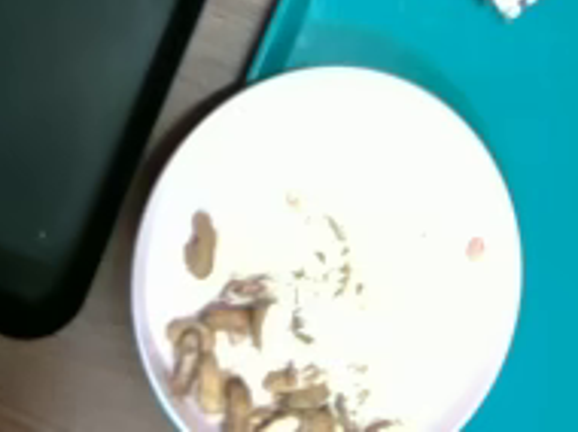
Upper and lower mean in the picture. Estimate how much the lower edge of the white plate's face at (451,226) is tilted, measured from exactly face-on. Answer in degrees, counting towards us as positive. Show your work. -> Normal (right, down, forward): [0.26, 0.11, -0.96]
Result: -7
